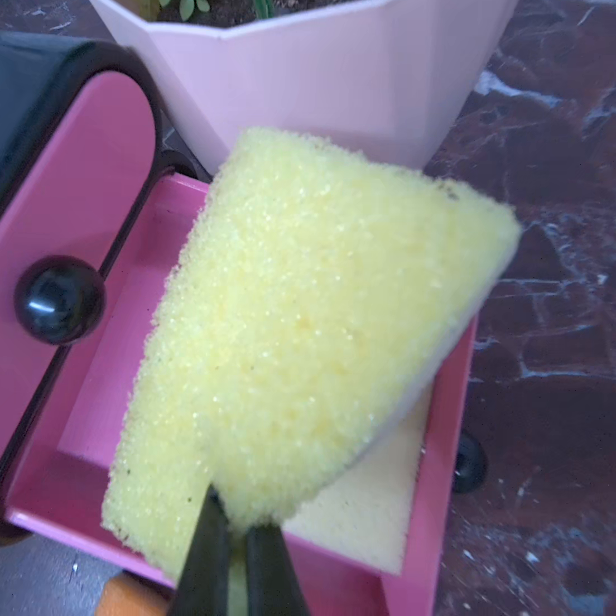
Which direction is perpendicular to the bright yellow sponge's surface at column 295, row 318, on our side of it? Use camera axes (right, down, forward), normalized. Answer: (-0.31, -0.25, -0.92)
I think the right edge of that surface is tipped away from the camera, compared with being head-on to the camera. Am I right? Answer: no
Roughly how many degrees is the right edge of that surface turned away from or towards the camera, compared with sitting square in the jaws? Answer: 29° towards the camera
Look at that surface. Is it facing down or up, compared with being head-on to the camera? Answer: up
